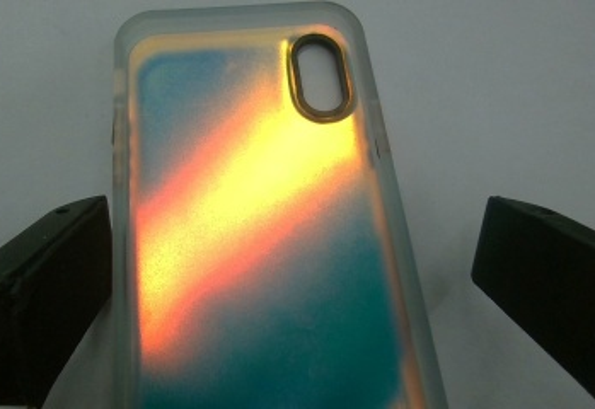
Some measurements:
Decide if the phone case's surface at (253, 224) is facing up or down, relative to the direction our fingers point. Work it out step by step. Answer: Normal (right, down, forward): (0.16, -0.29, -0.94)
Fingers: (-0.11, -0.30, 0.95)
Result: up
